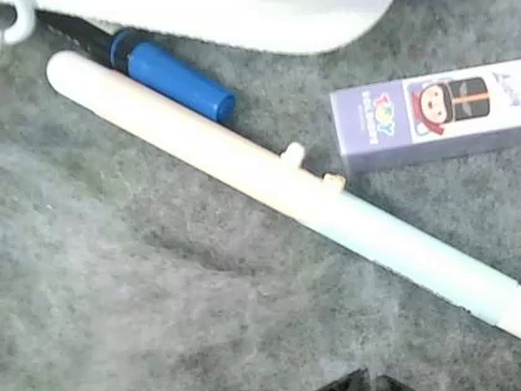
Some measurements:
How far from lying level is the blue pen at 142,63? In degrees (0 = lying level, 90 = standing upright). 0°.
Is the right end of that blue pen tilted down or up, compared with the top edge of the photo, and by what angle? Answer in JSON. {"direction": "down", "degrees": 26}
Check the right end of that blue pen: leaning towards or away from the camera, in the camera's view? Towards.
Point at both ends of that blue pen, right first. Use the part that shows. 233,108 and 37,12
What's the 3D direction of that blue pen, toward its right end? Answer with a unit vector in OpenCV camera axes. [0.83, 0.42, -0.37]
